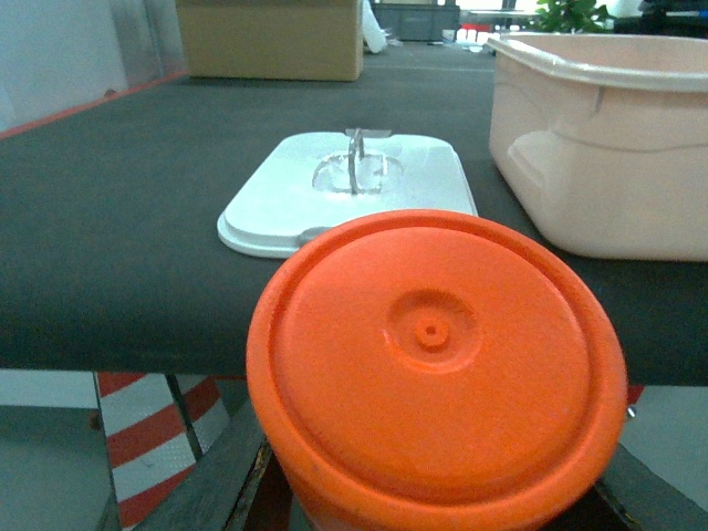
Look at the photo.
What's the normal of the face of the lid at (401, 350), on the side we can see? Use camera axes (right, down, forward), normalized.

(-0.01, -0.36, -0.93)

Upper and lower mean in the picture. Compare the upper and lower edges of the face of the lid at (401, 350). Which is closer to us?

lower

